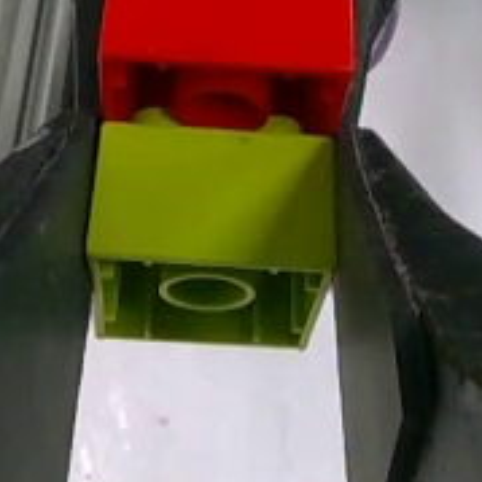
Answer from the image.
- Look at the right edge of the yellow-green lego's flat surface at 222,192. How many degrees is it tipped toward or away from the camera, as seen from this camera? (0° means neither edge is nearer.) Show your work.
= Normal (right, down, forward): x=0.06, y=-0.11, z=-0.99
Result: 3 degrees away.
